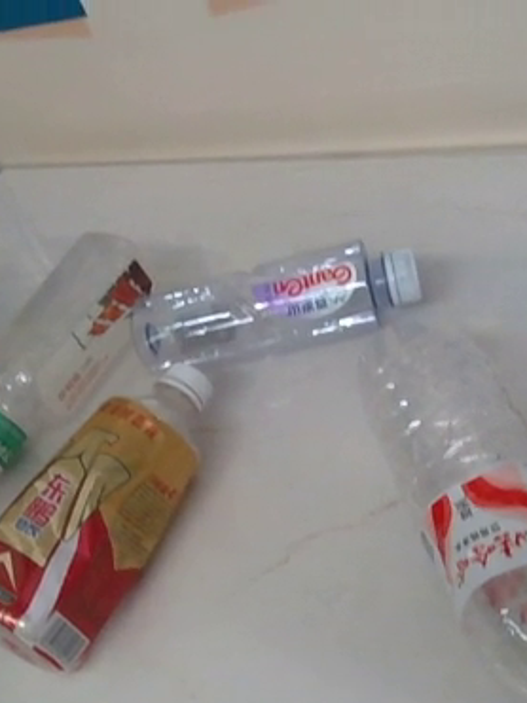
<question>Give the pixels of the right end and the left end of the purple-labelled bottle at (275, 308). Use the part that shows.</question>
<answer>(418, 274) and (136, 342)</answer>
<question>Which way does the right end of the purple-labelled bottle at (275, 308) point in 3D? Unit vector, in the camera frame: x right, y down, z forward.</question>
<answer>[0.94, -0.21, -0.27]</answer>
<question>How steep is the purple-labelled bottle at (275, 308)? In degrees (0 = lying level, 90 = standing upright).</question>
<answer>1 degree</answer>
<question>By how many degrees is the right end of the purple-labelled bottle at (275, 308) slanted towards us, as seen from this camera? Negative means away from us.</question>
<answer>15</answer>
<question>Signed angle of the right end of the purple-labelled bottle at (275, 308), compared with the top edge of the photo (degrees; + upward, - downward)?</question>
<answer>13</answer>
